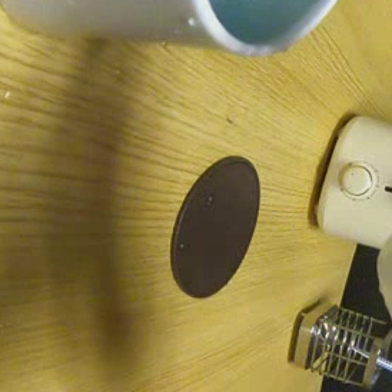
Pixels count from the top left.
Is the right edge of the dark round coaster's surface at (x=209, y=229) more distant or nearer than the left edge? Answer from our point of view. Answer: more distant
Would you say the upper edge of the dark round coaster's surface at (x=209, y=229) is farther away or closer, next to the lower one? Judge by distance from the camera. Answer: closer
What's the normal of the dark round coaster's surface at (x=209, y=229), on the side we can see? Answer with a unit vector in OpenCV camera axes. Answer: (0.79, 0.25, -0.56)
